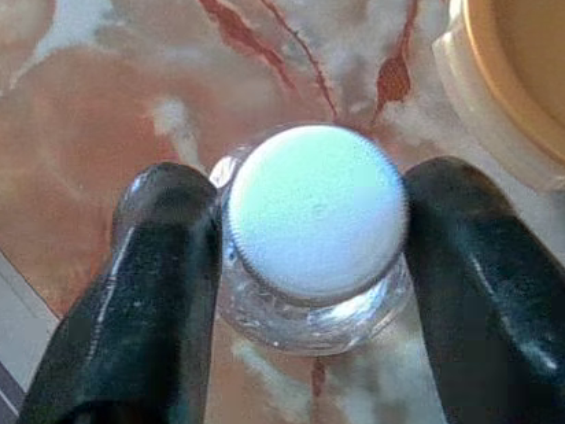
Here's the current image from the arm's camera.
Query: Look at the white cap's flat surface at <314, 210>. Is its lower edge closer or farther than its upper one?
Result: Closer
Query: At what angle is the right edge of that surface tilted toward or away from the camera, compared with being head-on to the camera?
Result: Away by 9°
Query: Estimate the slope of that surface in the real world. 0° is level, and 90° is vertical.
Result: 7°
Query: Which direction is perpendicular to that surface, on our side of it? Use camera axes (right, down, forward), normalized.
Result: [0.10, -0.24, -0.97]
